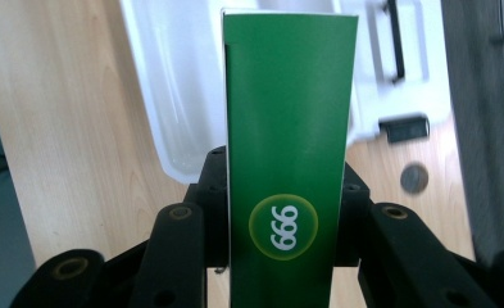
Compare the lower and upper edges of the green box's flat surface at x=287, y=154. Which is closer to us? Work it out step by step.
Normal (right, down, forward): x=0.01, y=0.28, z=-0.96
Result: the upper edge
